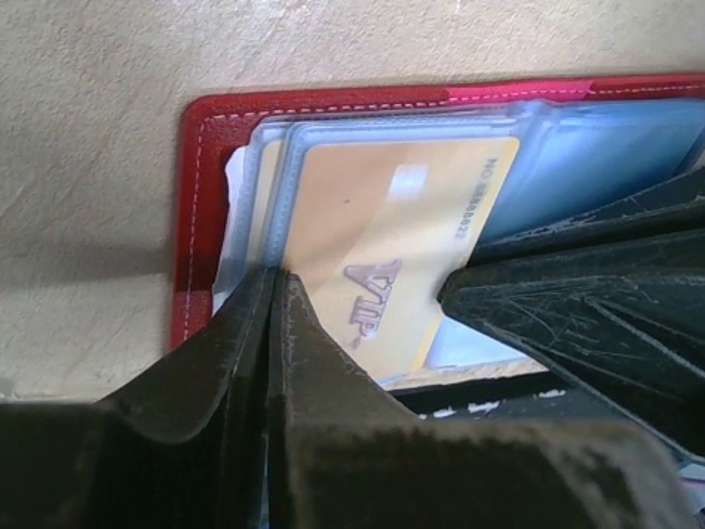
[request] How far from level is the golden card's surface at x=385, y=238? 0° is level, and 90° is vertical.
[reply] 5°.
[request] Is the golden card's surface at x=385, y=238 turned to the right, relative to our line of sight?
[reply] Yes.
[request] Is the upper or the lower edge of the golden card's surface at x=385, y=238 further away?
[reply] Lower.
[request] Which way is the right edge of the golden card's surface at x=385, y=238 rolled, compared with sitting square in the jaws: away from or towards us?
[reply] Away.
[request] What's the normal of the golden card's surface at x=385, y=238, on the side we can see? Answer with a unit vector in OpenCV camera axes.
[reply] x=0.40, y=0.66, z=-0.64
